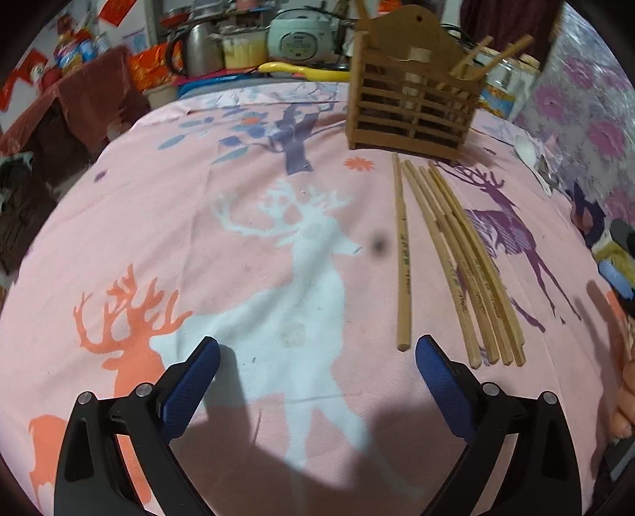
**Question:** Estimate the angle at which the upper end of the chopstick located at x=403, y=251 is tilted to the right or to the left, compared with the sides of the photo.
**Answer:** 3° to the left

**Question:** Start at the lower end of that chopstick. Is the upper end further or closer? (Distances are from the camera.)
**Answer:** Further

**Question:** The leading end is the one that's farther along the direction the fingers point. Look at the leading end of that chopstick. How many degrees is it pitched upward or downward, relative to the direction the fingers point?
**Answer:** 40° upward

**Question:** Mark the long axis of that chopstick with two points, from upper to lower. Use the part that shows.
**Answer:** x=394, y=152 and x=403, y=351

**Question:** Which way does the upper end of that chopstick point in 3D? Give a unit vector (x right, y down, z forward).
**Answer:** (0.19, -0.78, 0.60)

